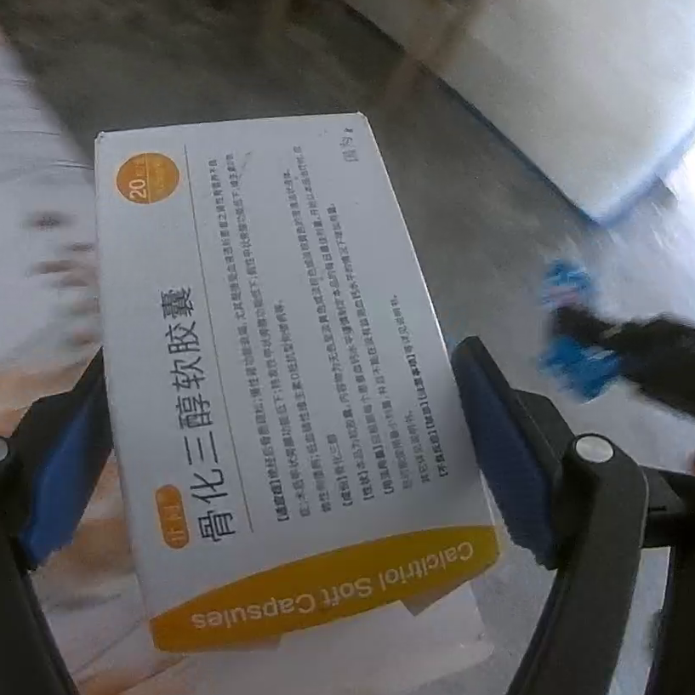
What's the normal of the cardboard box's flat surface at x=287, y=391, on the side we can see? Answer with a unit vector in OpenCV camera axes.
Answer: [0.24, -0.29, -0.93]
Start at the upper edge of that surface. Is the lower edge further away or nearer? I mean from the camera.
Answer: Nearer.
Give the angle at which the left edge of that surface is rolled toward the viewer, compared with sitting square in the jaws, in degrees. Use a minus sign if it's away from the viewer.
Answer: 8
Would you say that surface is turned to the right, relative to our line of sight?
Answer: Yep.
